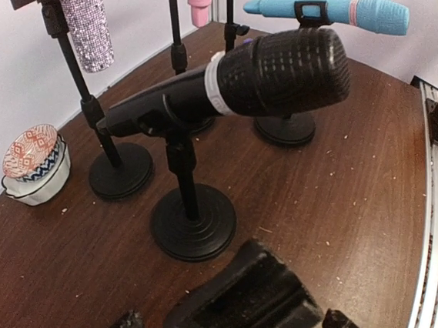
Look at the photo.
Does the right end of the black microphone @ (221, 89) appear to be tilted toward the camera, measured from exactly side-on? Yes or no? Yes.
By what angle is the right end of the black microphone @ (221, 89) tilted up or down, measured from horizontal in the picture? 15 deg up.
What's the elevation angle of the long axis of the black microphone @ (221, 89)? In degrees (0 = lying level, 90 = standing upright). 31 deg.
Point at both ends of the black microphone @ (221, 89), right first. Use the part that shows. (348, 64) and (98, 131)
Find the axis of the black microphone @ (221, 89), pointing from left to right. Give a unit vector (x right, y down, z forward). x=0.75, y=-0.03, z=-0.66
